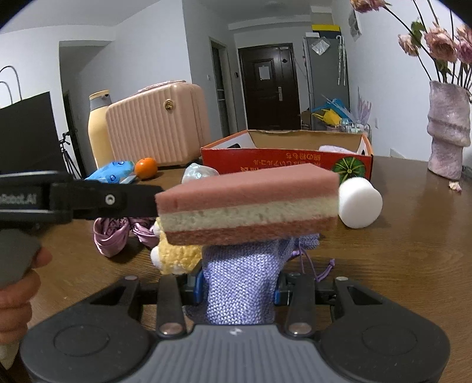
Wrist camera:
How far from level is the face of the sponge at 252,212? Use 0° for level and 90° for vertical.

79 degrees

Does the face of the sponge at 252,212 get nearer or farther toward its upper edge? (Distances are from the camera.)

nearer

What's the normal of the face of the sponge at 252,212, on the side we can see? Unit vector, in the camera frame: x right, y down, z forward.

(-0.02, 0.22, -0.97)

